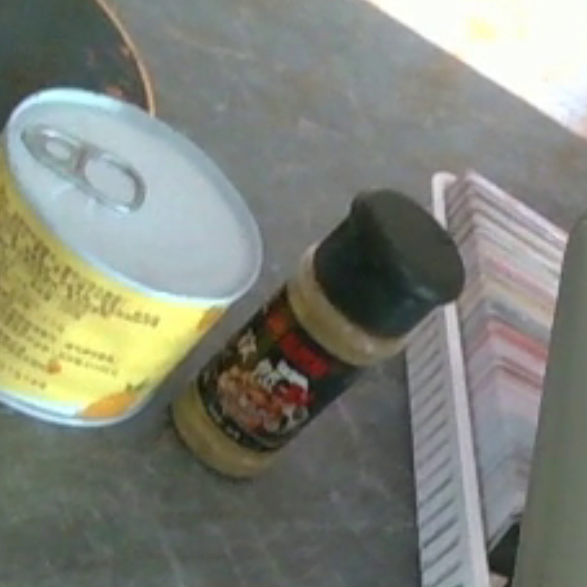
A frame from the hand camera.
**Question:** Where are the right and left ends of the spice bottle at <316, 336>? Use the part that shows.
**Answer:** <434, 219> and <197, 456>

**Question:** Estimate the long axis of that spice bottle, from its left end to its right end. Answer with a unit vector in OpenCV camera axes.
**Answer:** x=0.58, y=-0.62, z=-0.53

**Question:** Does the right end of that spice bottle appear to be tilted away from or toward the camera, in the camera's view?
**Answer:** toward

